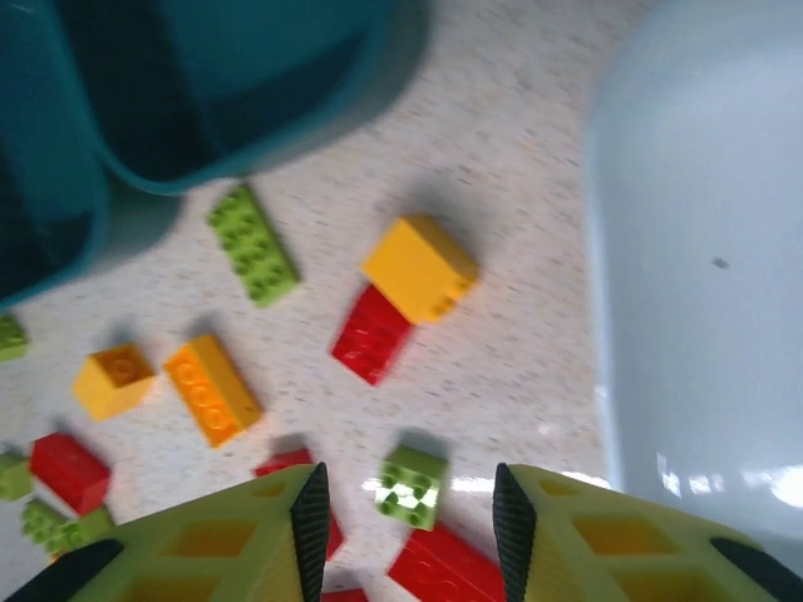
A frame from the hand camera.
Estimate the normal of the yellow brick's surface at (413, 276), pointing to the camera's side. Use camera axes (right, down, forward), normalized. x=-0.39, y=0.18, z=-0.90
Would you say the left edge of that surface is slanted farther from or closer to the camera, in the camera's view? Farther
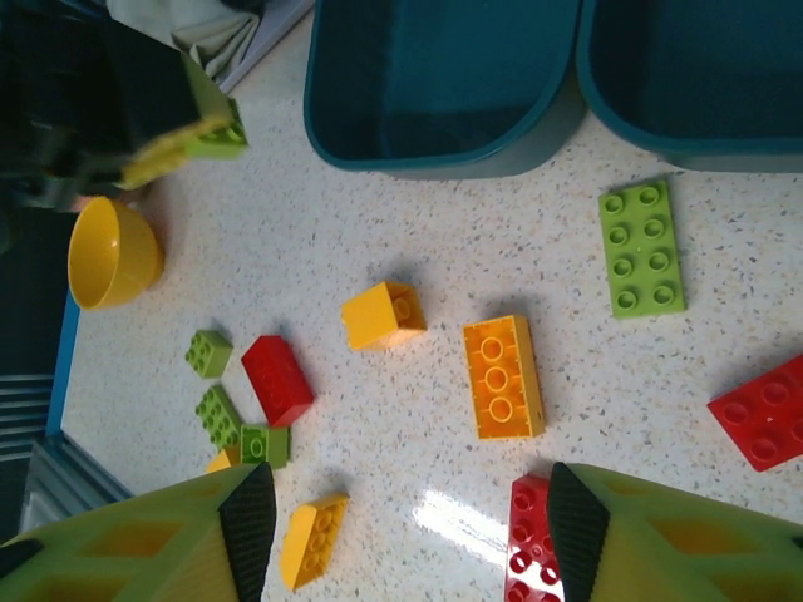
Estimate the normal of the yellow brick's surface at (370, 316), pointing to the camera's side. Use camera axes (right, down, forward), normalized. x=-0.59, y=-0.09, z=-0.80
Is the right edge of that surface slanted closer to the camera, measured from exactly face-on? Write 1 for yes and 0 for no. 1
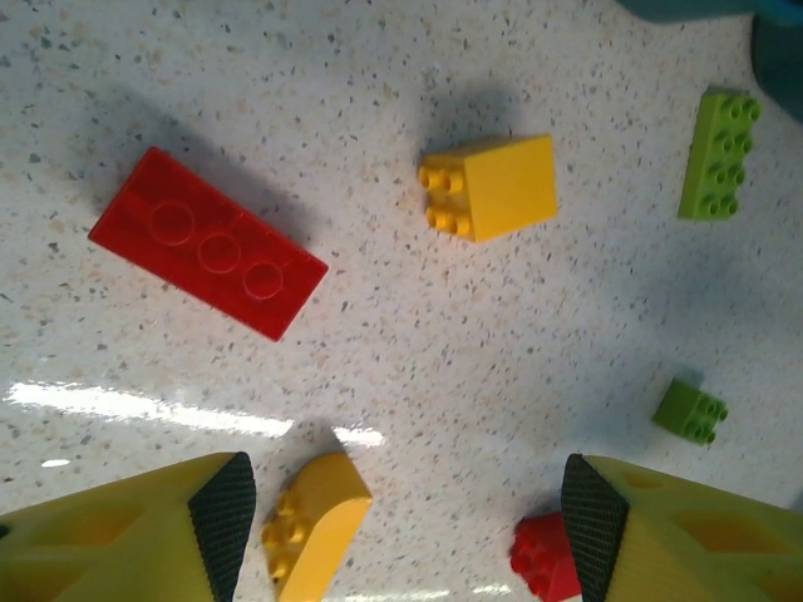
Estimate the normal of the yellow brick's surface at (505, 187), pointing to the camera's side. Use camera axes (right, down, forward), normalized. x=0.40, y=0.28, z=-0.87
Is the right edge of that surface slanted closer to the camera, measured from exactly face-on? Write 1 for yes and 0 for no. 0
